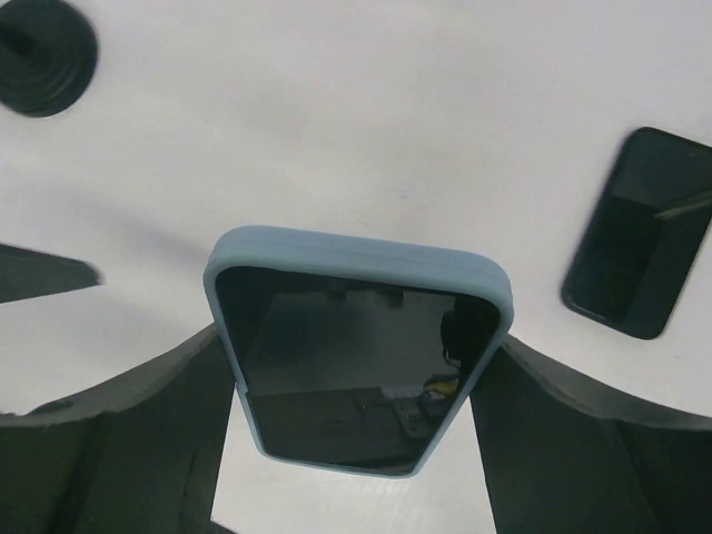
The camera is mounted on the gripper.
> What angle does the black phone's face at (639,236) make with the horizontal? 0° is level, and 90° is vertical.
3°
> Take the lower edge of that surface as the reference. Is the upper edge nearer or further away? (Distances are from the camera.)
further away
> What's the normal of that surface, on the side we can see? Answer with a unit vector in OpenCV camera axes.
(-0.17, -0.10, -0.98)
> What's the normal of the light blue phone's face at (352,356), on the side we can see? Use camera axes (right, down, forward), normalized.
(-0.10, 0.69, -0.71)
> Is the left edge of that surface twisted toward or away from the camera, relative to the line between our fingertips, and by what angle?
6° away
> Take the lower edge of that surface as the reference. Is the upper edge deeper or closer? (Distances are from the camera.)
closer
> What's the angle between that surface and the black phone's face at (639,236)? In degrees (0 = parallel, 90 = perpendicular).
50°
